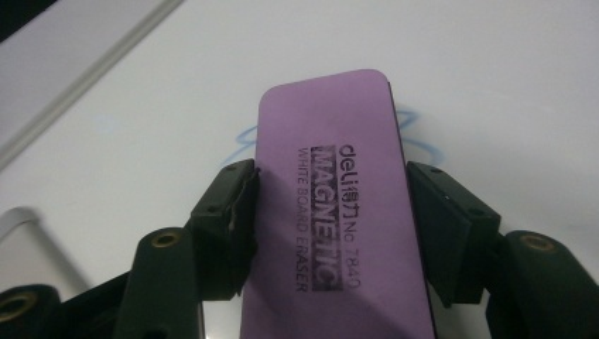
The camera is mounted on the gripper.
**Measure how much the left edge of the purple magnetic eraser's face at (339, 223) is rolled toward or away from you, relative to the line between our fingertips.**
14° away from me

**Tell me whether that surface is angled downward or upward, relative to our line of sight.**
upward

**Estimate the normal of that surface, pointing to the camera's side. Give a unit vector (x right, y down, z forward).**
(-0.24, -0.42, -0.87)

